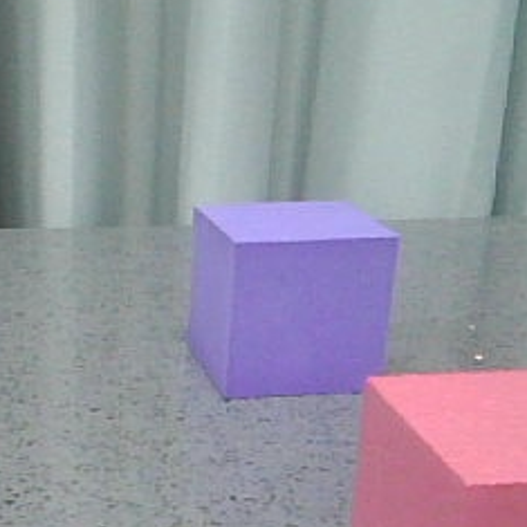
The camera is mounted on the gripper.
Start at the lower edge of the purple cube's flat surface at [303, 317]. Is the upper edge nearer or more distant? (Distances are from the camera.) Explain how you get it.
Normal (right, down, forward): [0.28, 0.28, -0.92]
Result: Nearer.
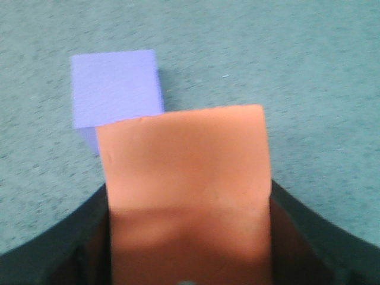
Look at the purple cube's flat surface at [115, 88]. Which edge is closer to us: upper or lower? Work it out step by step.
Normal (right, down, forward): [0.03, -0.36, -0.93]
Result: Lower.
